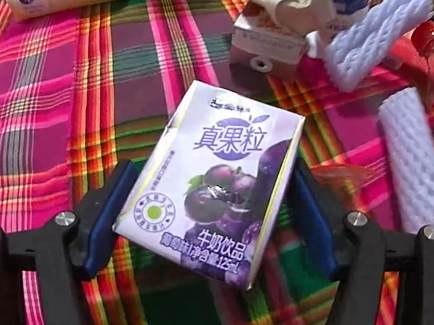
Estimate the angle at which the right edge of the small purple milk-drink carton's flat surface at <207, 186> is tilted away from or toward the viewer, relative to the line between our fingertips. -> Toward by 1 degree
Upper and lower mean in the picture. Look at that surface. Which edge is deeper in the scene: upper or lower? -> Upper
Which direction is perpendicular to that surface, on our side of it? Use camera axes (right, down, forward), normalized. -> [0.01, -0.36, -0.93]
